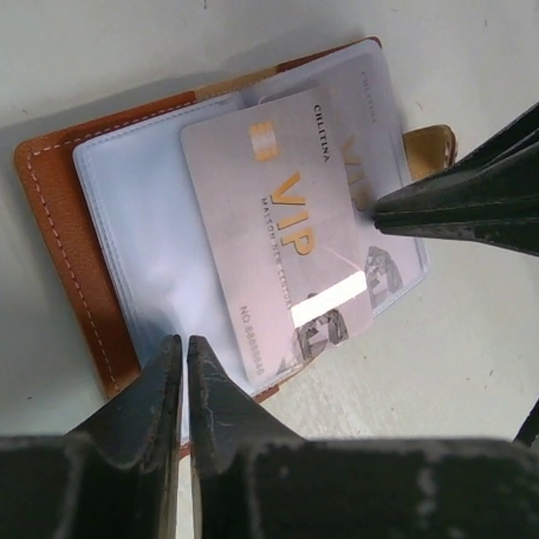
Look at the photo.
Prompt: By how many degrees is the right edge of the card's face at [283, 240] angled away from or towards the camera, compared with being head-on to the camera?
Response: away by 39 degrees

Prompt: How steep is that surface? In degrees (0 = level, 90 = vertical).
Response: 7 degrees

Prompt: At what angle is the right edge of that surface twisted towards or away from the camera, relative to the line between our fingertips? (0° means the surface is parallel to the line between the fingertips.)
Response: away by 29 degrees

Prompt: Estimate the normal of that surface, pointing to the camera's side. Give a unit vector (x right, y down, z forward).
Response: (0.61, 0.11, -0.78)

